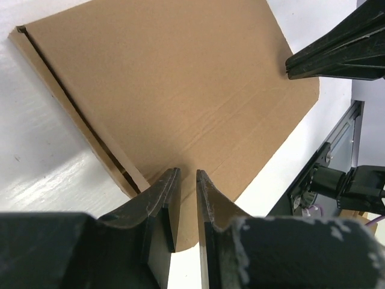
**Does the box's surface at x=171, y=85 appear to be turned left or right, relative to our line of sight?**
right

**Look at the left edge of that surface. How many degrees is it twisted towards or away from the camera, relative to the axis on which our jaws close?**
towards the camera by 30°

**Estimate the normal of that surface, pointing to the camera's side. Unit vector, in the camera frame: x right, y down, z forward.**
x=0.47, y=-0.06, z=-0.88

